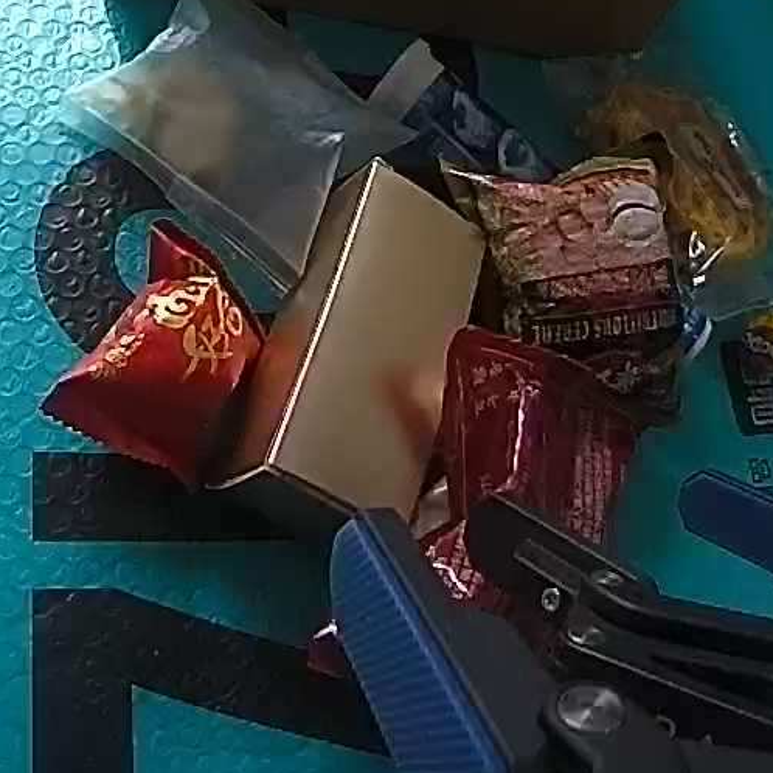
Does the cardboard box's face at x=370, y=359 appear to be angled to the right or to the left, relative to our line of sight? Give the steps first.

Normal (right, down, forward): [0.57, -0.25, -0.79]
Result: to the right

